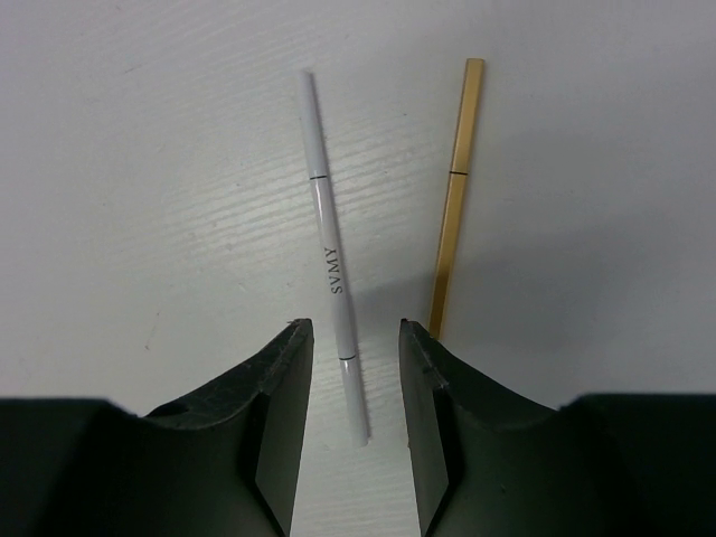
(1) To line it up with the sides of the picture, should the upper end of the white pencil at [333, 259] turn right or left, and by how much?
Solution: Turn it right by 9 degrees
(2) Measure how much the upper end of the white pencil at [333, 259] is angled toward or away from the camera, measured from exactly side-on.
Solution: Toward the camera by 9 degrees
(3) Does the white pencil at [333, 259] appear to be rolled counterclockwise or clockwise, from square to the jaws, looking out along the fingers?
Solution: Counterclockwise
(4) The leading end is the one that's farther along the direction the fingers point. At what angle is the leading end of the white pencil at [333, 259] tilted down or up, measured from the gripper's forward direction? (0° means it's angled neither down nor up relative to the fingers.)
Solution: Up by 50 degrees
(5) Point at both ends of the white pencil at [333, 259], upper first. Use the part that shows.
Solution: [302, 71] and [363, 445]
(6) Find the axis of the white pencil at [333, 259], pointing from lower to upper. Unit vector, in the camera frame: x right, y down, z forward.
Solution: [-0.15, -0.98, -0.15]
